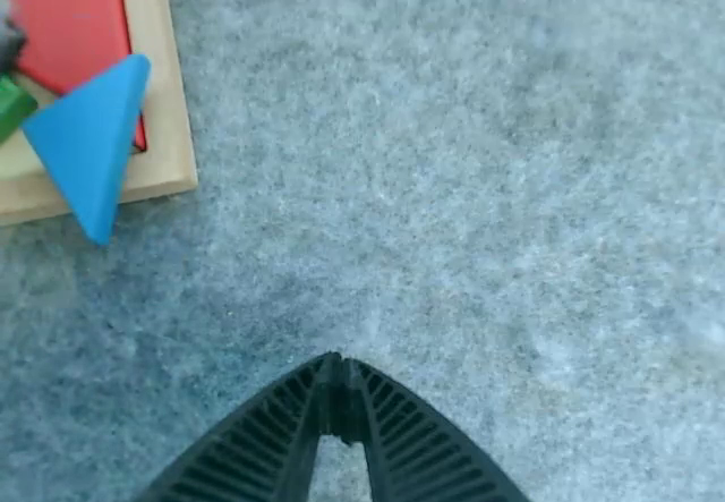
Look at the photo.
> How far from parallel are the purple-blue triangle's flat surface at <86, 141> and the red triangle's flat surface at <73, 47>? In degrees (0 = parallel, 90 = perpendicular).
7 degrees
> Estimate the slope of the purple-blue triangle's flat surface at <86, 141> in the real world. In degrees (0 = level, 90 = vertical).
6 degrees
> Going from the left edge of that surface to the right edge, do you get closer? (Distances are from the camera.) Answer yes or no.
Yes
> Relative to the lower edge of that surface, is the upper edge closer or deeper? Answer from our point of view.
Deeper
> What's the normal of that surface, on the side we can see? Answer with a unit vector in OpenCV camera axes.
x=-0.09, y=-0.22, z=-0.97
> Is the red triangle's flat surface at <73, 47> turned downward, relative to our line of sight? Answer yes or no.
No
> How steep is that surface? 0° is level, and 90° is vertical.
2 degrees
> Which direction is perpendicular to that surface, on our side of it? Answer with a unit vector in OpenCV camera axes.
x=0.03, y=-0.18, z=-0.98
